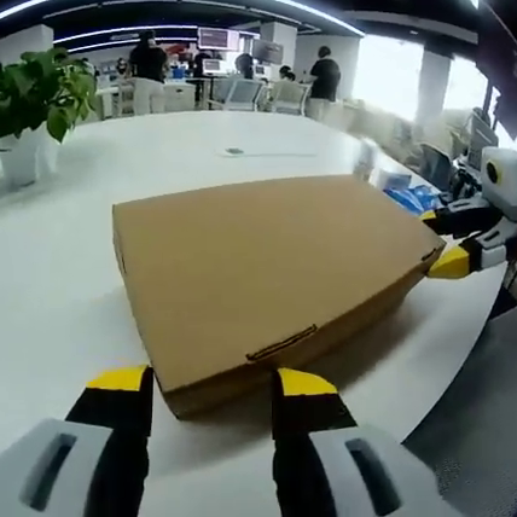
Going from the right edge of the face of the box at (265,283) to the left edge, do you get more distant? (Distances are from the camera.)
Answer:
no
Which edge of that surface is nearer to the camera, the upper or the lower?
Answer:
lower
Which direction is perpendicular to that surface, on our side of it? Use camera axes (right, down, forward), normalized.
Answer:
(0.17, -0.73, -0.67)
